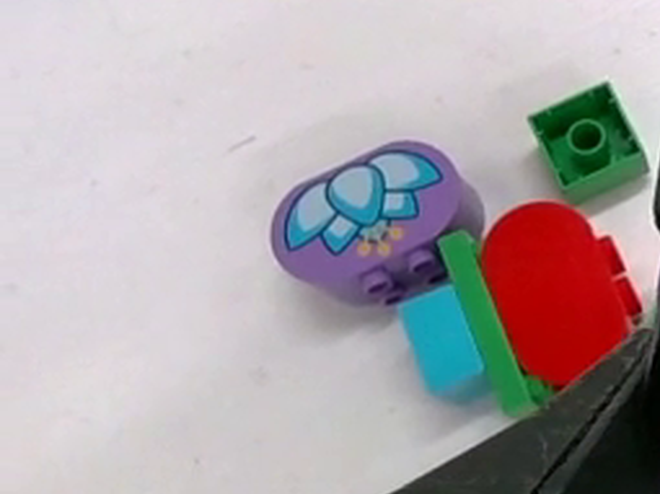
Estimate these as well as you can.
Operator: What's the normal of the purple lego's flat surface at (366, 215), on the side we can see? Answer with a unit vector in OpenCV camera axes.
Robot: x=-0.37, y=-0.27, z=-0.89
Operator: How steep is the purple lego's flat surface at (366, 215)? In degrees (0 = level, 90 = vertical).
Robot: 1°.
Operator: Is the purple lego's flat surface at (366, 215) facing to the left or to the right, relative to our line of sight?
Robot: Left.
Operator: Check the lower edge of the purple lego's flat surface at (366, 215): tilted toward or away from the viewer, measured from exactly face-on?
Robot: Toward.
